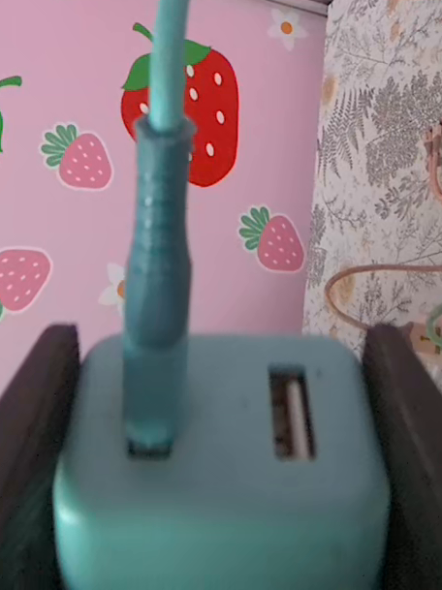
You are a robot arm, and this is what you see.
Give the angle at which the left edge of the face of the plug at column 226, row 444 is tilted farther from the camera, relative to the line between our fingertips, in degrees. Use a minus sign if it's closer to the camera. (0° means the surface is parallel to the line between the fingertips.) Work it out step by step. Normal (right, down, forward): [0.02, -0.69, -0.72]
Line between the fingertips: [1.00, -0.01, 0.00]
Result: -1
